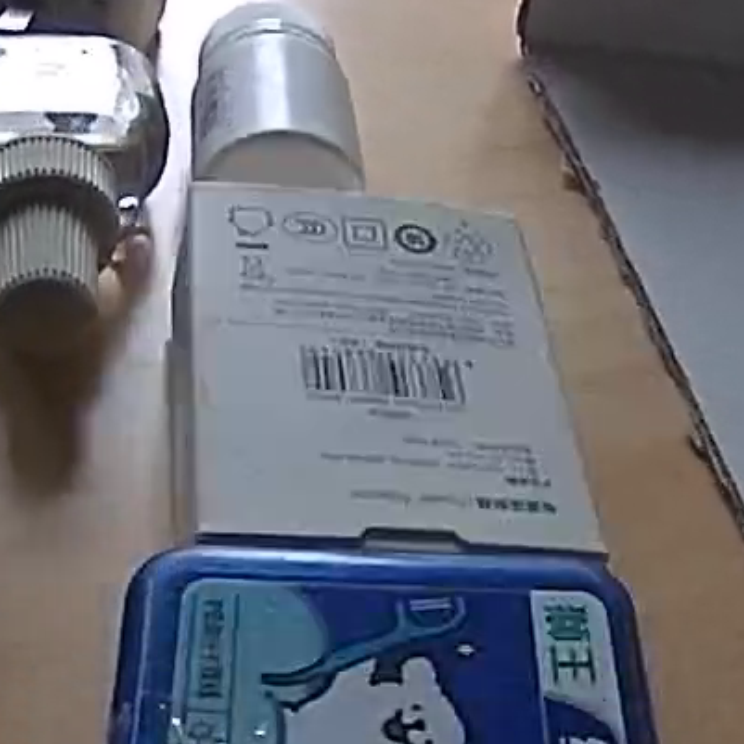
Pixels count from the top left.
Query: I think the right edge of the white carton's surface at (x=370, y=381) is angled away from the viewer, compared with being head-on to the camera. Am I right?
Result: Yep.
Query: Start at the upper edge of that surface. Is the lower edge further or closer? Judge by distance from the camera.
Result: Closer.
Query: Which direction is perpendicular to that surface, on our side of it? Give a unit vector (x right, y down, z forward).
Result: (0.17, -0.72, -0.67)
